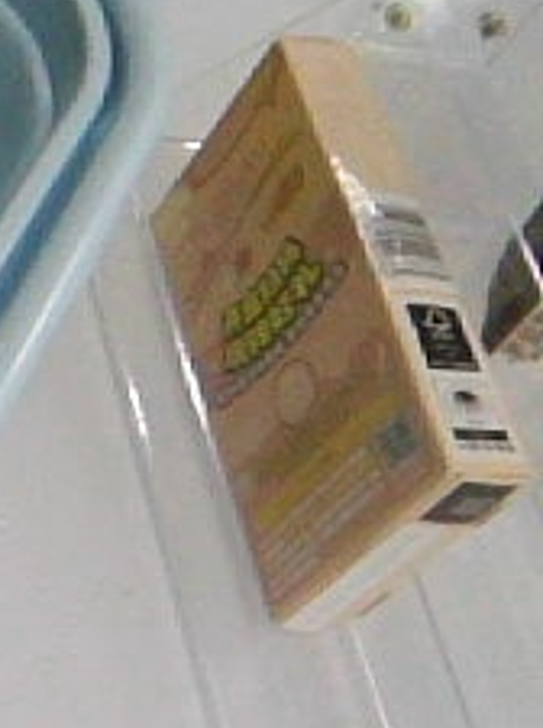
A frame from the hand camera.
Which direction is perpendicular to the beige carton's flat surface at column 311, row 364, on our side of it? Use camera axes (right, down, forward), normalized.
x=-0.84, y=-0.08, z=-0.54
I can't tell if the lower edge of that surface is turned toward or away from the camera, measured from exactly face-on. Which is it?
toward the camera
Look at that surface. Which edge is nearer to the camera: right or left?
the right edge
